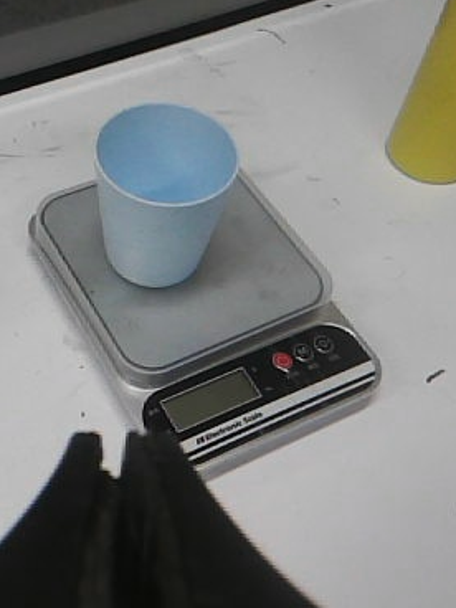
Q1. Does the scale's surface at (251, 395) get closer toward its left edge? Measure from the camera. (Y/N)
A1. Y

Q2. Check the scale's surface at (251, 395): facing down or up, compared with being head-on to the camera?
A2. up

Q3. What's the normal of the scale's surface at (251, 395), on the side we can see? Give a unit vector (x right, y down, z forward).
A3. (0.22, -0.50, -0.84)

